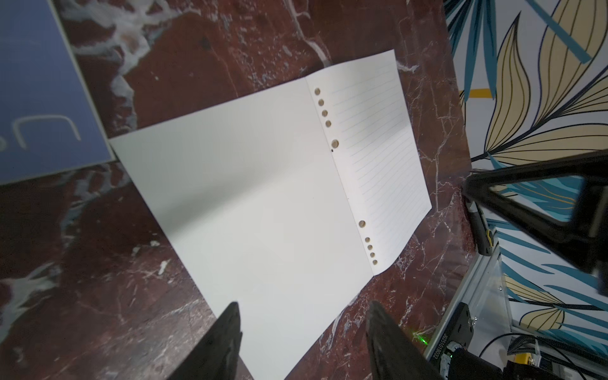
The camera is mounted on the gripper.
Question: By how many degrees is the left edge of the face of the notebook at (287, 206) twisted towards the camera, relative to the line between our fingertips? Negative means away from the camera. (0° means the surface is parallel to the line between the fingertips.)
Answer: 34

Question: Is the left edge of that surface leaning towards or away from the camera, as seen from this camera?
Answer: towards

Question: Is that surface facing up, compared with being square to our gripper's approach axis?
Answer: yep

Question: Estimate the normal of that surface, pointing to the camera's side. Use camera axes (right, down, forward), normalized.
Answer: [0.56, 0.01, -0.83]

